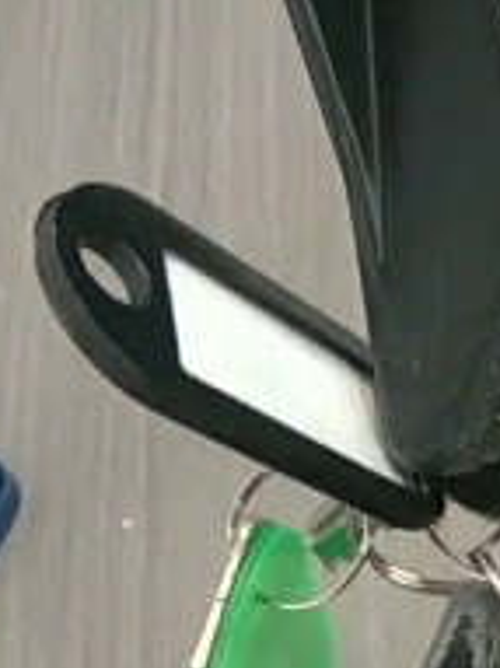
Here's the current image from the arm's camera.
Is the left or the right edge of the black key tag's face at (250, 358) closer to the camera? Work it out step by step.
Normal (right, down, forward): (0.75, -0.34, -0.57)
Result: left
